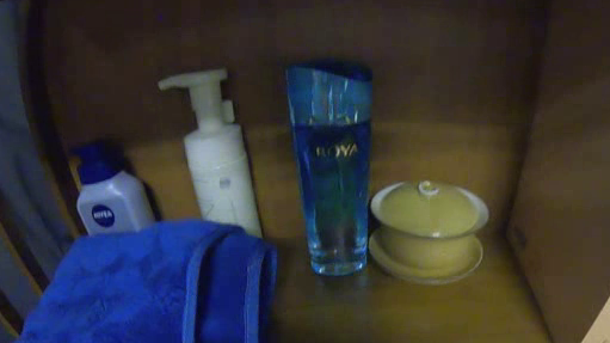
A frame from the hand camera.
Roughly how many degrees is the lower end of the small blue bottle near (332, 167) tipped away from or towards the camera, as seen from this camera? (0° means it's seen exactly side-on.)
31 degrees away
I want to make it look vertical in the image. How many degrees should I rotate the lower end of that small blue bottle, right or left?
turn it 4 degrees left
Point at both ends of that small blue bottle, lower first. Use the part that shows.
(342, 275) and (326, 61)
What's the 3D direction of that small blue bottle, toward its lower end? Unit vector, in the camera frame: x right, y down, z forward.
x=0.11, y=0.88, z=0.46
